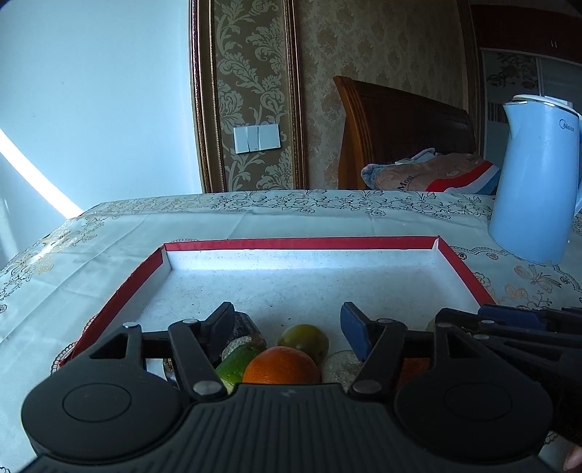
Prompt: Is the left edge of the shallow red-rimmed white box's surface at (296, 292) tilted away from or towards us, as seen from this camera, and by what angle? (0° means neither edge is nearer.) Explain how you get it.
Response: Normal (right, down, forward): [-0.05, -0.88, -0.47]
Result: 4 degrees away

